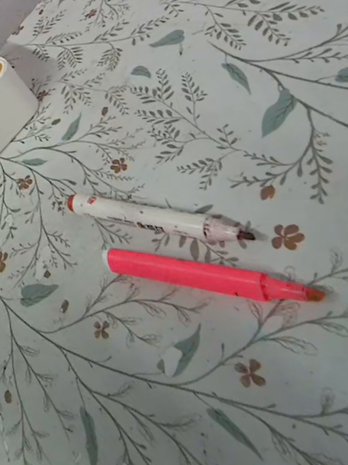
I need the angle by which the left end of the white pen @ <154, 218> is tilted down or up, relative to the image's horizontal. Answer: 11 degrees up
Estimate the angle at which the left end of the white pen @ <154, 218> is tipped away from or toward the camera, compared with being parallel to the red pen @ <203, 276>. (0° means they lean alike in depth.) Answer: 2 degrees away from the camera
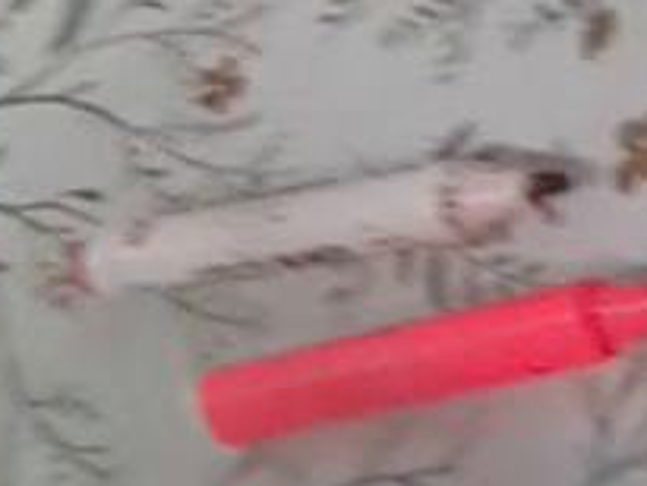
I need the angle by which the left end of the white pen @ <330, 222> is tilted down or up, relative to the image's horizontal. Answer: 9 degrees down
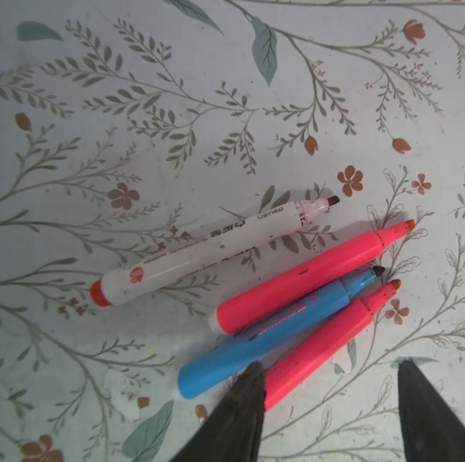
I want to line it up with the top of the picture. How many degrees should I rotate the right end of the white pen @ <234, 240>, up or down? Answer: Turn it 22 degrees down
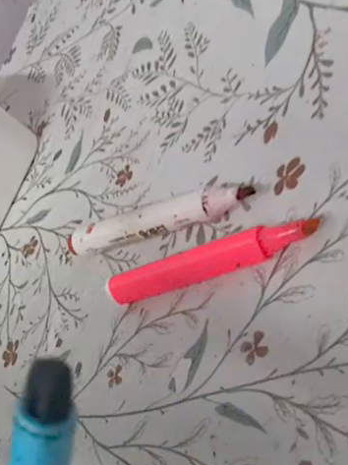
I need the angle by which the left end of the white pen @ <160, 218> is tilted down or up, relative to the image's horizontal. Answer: 16 degrees down
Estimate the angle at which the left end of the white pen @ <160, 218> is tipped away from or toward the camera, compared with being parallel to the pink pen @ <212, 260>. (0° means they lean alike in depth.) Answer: 3 degrees away from the camera
